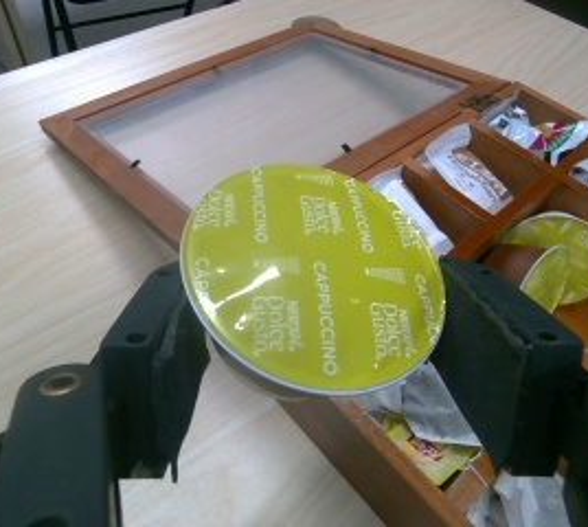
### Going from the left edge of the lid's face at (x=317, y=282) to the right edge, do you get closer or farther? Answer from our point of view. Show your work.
Normal (right, down, forward): [0.17, -0.54, -0.82]
Result: Farther

